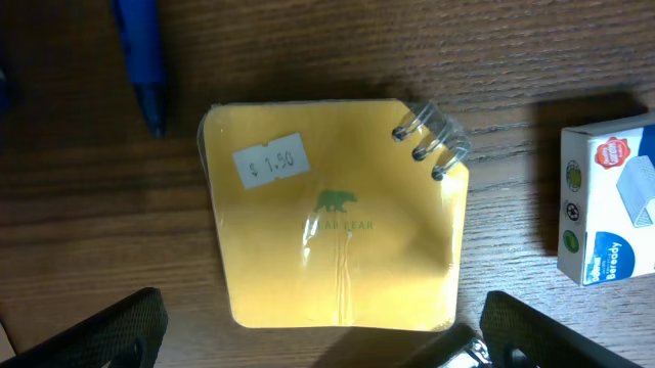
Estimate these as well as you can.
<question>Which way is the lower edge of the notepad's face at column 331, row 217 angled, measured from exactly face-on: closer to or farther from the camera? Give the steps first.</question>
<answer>Normal (right, down, forward): [-0.04, 0.30, -0.95]
Result: farther</answer>
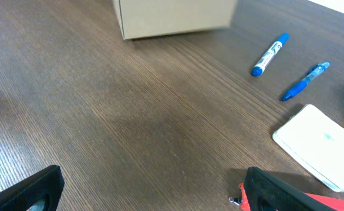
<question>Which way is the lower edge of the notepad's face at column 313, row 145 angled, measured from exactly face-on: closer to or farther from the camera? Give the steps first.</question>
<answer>Normal (right, down, forward): [0.09, -0.57, -0.82]
Result: closer</answer>
